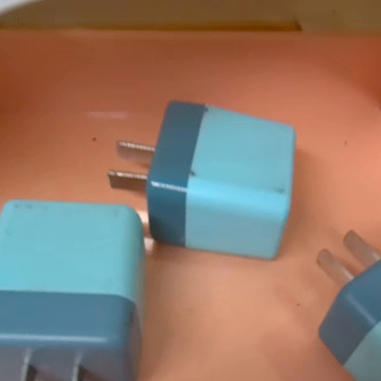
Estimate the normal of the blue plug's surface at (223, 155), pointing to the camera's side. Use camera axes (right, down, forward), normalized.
x=0.01, y=-0.74, z=-0.68
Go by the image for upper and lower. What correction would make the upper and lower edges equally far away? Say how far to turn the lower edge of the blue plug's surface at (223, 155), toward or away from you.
turn it 51 degrees away from me
